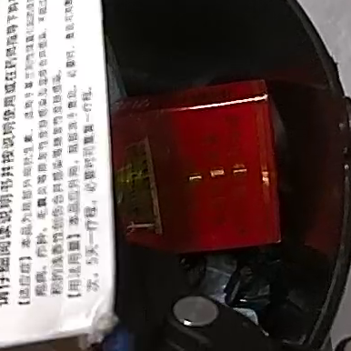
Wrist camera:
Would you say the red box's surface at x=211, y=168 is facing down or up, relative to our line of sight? Down.
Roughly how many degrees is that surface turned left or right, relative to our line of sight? 17° left.
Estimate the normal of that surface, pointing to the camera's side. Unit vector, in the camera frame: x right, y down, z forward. (-0.35, 0.22, -0.91)
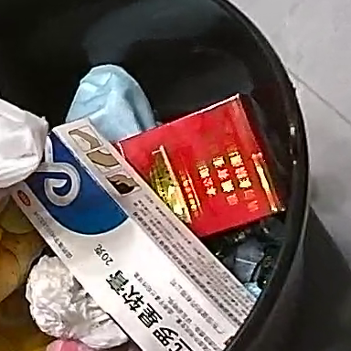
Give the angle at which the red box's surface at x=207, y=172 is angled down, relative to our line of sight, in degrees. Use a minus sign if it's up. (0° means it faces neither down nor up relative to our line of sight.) 5
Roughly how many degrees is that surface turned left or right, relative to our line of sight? 14° left.
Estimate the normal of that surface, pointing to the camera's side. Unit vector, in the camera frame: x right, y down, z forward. (-0.30, 0.09, -0.95)
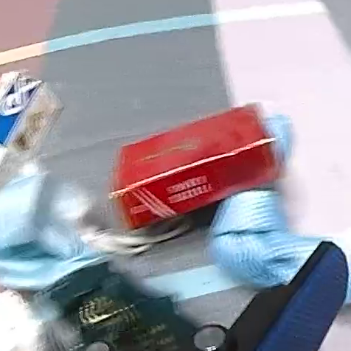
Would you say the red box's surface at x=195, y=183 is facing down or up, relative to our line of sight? Down.
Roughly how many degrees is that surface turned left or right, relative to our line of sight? 4° right.
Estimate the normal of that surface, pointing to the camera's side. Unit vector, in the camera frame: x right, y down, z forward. (0.02, 0.41, -0.91)
